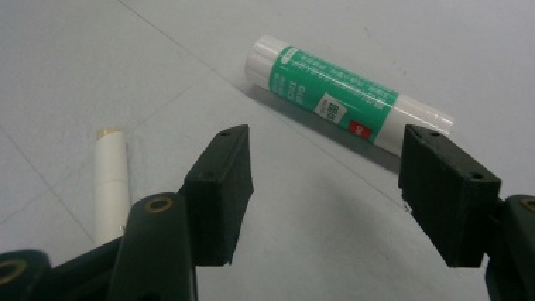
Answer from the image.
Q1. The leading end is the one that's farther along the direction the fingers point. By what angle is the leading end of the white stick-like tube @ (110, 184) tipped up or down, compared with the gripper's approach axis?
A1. up by 43°

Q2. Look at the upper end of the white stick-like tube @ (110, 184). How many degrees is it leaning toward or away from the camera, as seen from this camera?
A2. away by 26°

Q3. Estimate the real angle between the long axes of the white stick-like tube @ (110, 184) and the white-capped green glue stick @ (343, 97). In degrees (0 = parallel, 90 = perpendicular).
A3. 43°

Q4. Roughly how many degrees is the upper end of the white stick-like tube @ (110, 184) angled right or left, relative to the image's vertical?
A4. left by 1°

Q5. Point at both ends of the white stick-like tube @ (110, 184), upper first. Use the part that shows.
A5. (110, 127) and (111, 243)

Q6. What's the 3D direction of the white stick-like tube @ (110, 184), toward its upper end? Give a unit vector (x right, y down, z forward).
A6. [-0.26, -0.86, 0.45]

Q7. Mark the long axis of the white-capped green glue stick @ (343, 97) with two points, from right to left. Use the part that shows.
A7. (443, 142) and (248, 54)

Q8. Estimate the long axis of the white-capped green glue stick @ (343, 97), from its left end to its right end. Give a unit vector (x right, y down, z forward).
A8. [0.85, 0.45, -0.29]

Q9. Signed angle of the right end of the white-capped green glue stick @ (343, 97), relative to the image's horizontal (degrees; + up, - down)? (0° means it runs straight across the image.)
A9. -24

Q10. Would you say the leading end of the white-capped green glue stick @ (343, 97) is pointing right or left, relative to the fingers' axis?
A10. left

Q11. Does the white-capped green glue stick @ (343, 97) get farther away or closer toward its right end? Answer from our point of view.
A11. closer

